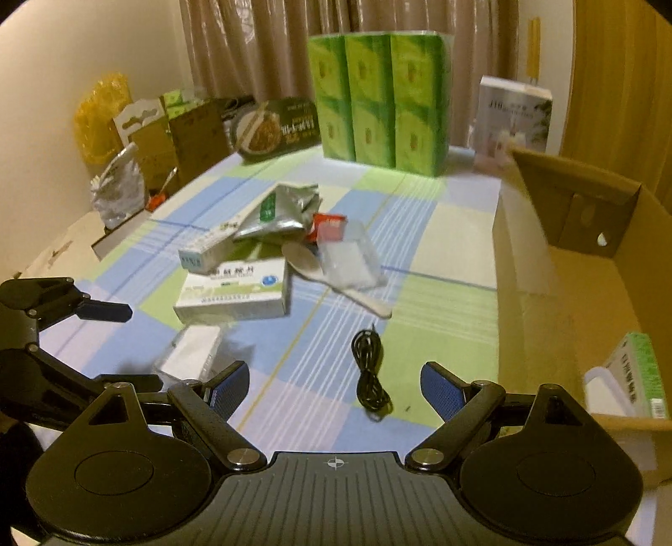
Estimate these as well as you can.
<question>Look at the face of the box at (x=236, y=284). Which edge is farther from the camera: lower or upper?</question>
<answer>The upper edge</answer>
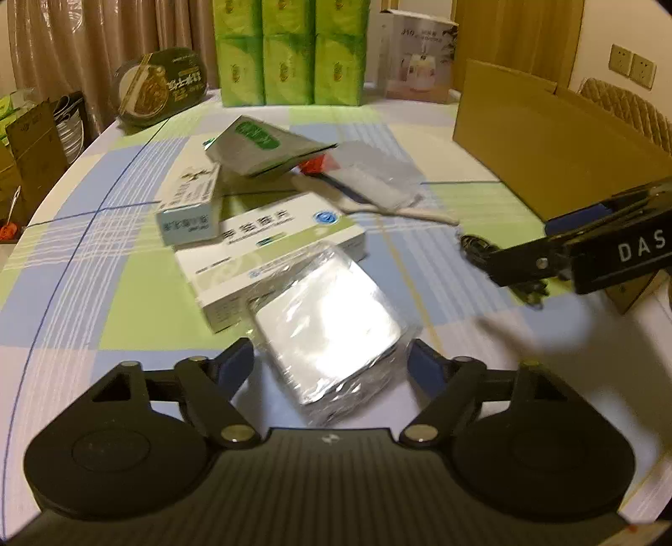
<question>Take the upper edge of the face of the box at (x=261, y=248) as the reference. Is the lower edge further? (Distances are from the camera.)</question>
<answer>No</answer>
